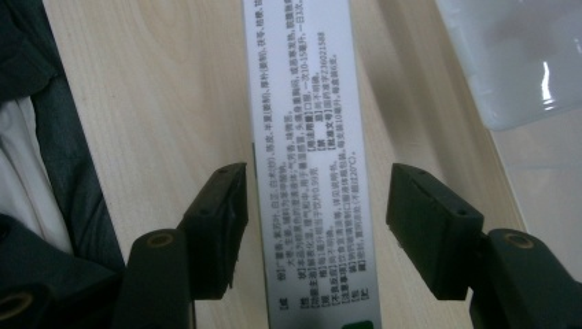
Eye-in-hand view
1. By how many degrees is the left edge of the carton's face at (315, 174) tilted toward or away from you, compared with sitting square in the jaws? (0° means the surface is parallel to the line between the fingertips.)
Toward by 2°.
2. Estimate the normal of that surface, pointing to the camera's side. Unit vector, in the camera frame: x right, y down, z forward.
[0.03, -0.02, -1.00]
